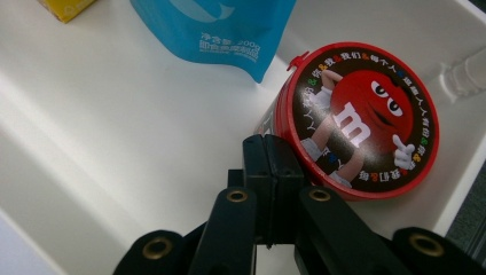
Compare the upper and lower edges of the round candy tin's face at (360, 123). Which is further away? upper
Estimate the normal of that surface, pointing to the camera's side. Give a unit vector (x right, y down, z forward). x=0.02, y=-0.21, z=-0.98
